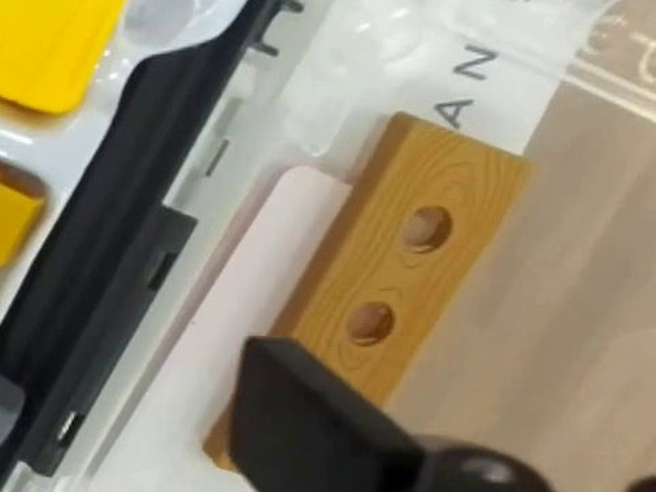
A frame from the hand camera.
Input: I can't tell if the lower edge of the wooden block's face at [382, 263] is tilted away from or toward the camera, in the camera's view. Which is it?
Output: Away from the camera.
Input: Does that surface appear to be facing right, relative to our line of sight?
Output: Yep.
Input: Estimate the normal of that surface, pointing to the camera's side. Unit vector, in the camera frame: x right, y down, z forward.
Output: [0.45, 0.29, -0.85]
